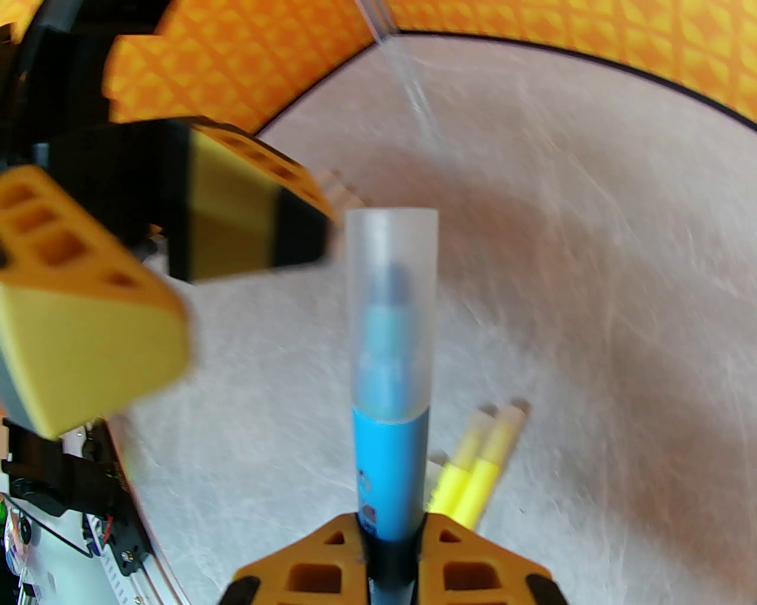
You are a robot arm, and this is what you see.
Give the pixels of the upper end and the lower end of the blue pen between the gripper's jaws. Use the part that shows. (391, 208) and (391, 604)
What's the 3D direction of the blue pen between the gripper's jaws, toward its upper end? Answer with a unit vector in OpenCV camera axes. x=-0.01, y=-0.98, z=-0.21
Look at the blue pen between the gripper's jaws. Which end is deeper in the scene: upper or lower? Lower
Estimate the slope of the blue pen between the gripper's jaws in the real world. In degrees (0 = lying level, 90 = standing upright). 40°
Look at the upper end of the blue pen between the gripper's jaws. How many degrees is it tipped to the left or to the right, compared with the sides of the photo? 0°
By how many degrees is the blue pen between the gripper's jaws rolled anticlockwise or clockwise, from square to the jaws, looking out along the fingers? 0°
